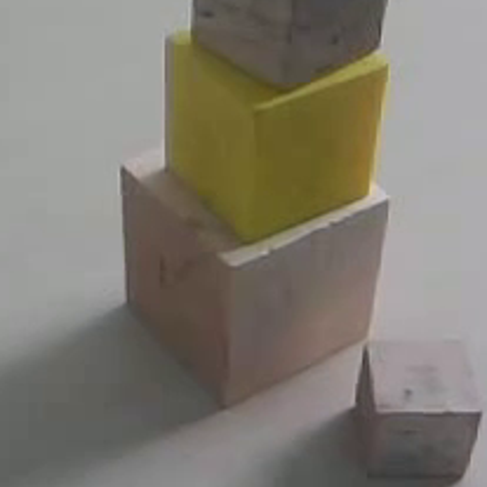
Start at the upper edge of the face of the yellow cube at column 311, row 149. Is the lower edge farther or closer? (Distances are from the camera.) Farther.
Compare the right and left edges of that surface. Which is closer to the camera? The left edge.
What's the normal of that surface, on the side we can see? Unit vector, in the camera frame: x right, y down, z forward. [0.56, 0.55, -0.63]
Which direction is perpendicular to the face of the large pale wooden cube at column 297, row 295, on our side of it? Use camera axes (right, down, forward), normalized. [0.59, 0.53, -0.61]
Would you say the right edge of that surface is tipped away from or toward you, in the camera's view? Away from me.
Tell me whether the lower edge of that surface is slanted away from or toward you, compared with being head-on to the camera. Away from me.
